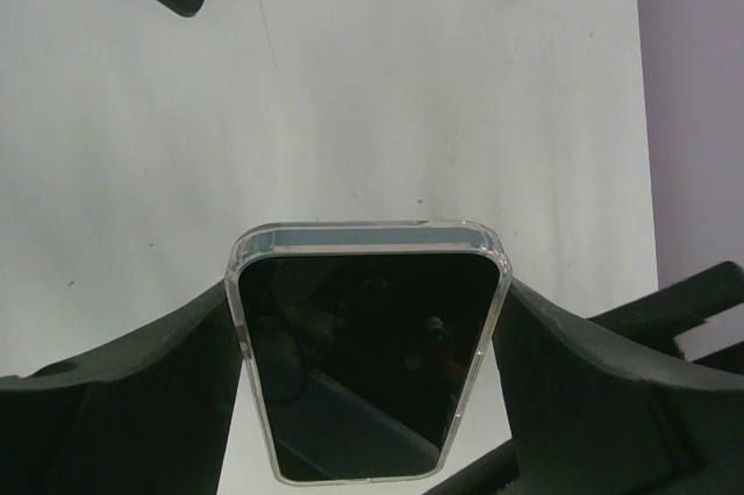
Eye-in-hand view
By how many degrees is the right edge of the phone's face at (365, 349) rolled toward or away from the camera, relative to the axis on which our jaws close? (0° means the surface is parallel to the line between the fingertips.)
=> 5° away
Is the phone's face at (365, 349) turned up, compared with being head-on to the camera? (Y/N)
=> N
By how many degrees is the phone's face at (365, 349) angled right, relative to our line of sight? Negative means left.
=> 6
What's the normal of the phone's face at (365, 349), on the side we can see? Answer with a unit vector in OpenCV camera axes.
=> [0.08, 0.60, -0.80]
